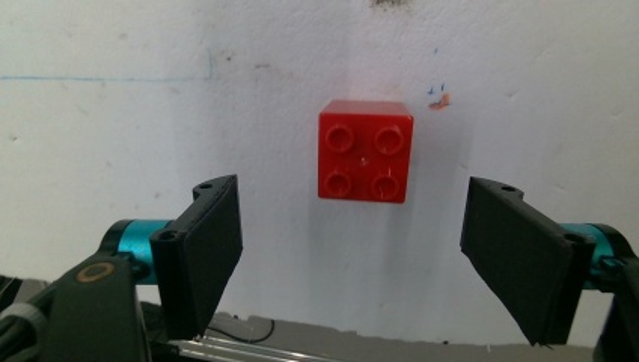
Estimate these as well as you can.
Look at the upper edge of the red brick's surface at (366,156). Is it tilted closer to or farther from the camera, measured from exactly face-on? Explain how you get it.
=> Normal (right, down, forward): x=-0.11, y=0.30, z=-0.95
Result: closer
